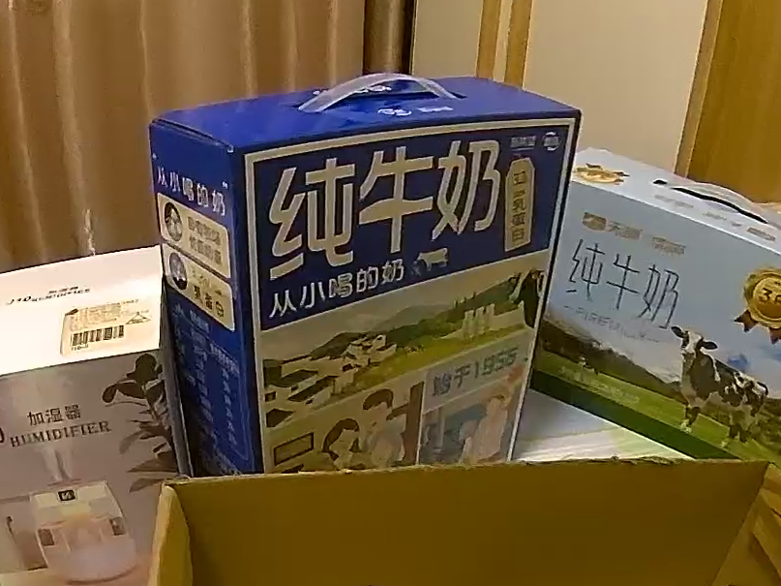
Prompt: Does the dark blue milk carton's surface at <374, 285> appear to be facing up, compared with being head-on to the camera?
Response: no

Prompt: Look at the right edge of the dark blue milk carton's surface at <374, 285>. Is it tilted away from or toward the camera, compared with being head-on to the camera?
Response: away

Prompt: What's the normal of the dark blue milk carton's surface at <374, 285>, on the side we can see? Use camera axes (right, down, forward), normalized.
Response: x=0.62, y=0.37, z=-0.69

